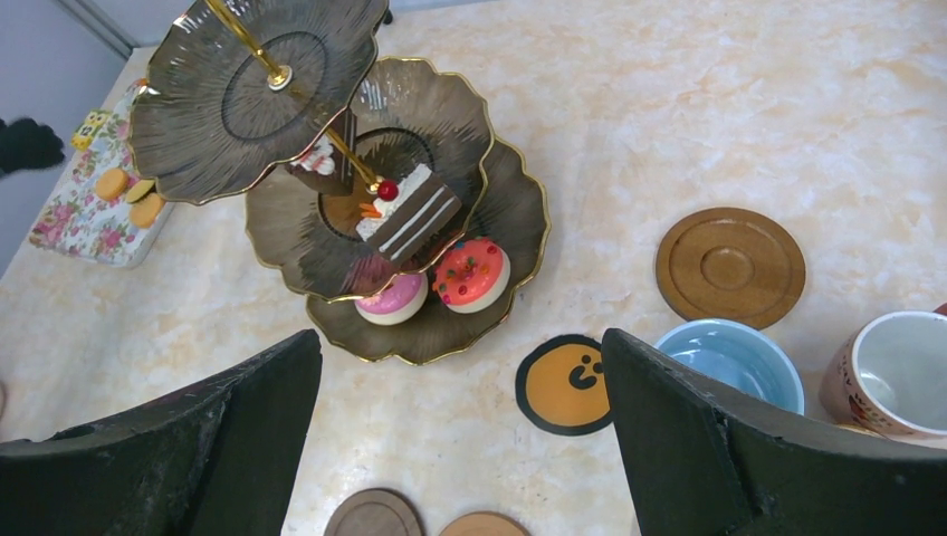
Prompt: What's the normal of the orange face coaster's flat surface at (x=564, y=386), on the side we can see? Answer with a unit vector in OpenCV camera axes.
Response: (-0.27, -0.41, -0.87)

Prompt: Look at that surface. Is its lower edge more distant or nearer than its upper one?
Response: nearer

